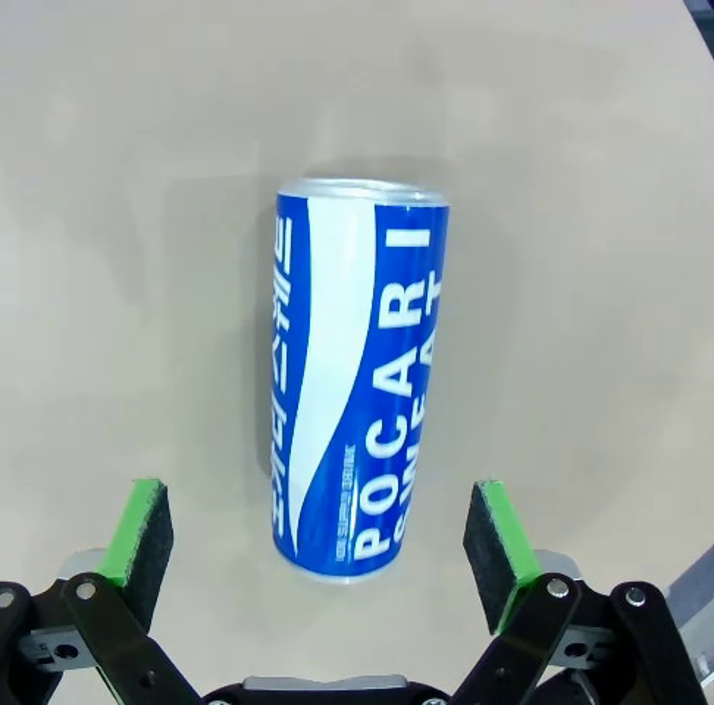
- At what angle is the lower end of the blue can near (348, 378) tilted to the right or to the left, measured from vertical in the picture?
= To the left by 4 deg
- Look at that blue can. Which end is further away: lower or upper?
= The lower end
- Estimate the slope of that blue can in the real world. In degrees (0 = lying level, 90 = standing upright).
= 0 deg
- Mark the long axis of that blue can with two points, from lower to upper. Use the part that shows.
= (335, 578) and (359, 179)
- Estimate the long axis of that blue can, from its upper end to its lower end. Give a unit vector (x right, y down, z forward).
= x=-0.06, y=0.93, z=0.35
